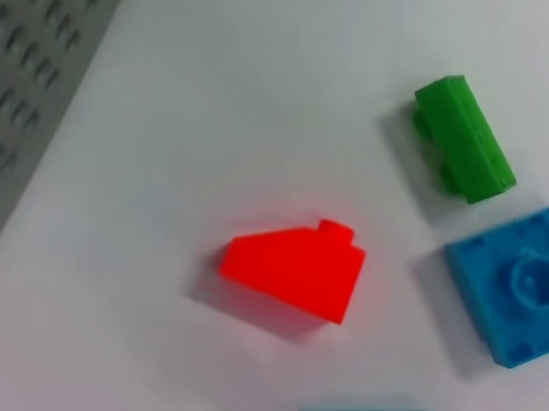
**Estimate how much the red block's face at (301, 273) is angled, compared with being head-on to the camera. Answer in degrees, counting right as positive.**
8

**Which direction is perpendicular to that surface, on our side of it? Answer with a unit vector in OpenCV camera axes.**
x=0.10, y=-0.08, z=-0.99

